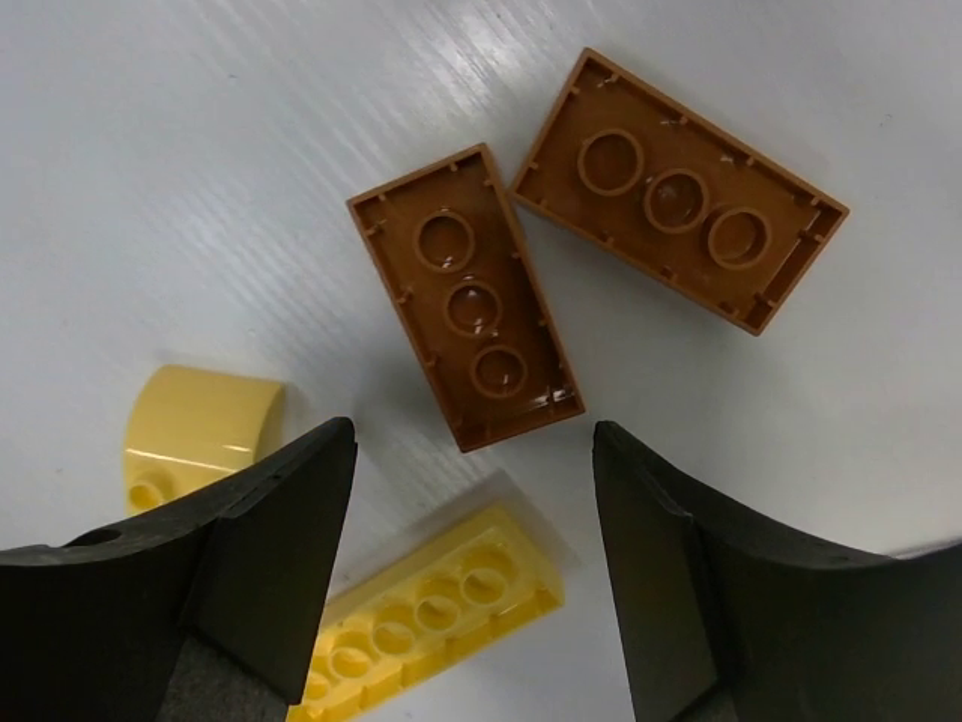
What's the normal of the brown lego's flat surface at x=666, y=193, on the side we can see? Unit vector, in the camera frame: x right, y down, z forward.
(-0.14, 0.38, -0.91)
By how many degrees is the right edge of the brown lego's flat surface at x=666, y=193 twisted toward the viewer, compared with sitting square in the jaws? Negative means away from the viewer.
7
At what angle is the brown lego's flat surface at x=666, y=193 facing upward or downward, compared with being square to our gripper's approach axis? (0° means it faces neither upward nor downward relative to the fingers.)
up by 28°
